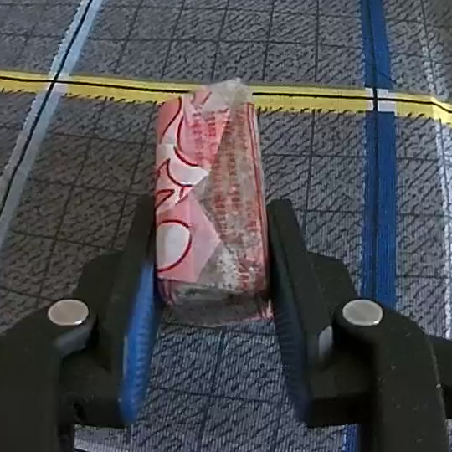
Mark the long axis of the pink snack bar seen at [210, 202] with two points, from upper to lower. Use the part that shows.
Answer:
[206, 80] and [215, 324]
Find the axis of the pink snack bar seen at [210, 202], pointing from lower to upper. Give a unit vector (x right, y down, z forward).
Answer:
x=-0.04, y=-0.94, z=0.34
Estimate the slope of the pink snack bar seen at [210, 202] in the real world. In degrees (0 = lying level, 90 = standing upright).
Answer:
4 degrees
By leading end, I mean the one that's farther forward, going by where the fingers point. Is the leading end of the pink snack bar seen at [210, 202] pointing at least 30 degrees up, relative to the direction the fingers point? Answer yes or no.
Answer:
yes
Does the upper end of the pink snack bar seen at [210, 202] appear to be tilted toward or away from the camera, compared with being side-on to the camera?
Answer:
away
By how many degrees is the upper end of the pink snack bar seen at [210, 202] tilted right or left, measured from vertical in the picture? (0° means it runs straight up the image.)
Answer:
2 degrees left
